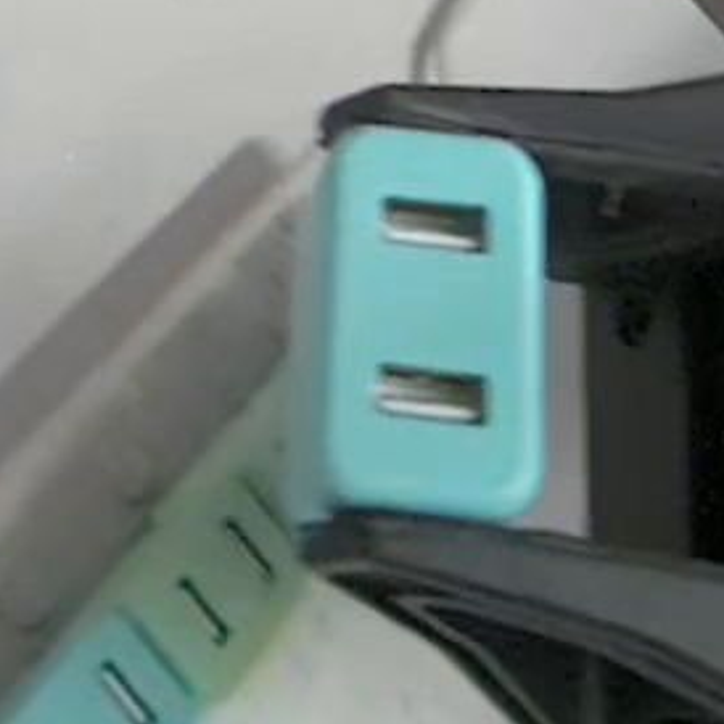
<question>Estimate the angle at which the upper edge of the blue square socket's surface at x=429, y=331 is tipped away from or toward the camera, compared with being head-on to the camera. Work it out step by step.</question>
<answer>Normal (right, down, forward): [0.12, -0.19, -0.97]
Result: 12° away from the camera</answer>
